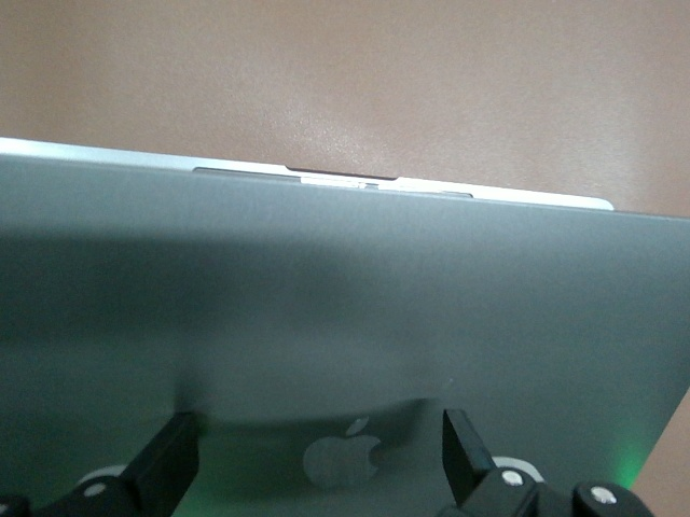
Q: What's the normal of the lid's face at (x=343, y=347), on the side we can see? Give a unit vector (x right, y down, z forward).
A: x=0.15, y=0.38, z=-0.91
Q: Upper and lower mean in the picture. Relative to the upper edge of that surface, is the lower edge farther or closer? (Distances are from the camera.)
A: Farther
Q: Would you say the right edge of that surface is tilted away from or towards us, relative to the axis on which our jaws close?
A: Away
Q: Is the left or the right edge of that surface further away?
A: Right
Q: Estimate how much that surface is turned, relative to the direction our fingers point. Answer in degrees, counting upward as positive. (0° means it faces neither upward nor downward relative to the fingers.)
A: -18
